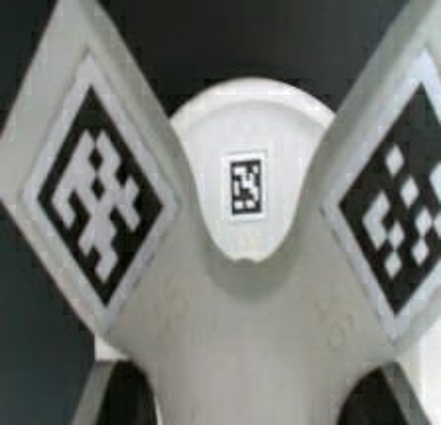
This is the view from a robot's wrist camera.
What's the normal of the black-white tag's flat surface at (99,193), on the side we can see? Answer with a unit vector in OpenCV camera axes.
[0.01, 0.32, -0.95]
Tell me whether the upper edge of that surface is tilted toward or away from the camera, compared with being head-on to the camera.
Toward.
